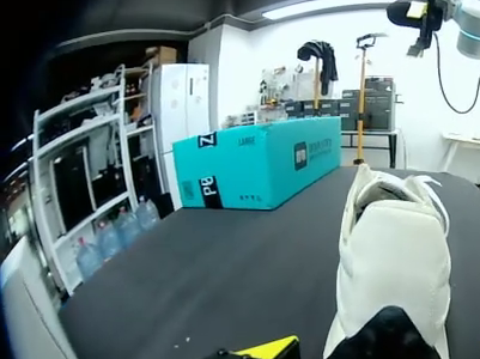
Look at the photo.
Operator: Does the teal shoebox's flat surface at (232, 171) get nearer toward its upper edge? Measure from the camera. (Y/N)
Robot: Y
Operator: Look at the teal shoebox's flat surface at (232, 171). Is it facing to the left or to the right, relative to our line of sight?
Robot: to the left
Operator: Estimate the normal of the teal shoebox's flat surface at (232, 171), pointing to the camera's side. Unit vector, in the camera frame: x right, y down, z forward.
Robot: [-0.61, 0.27, -0.74]
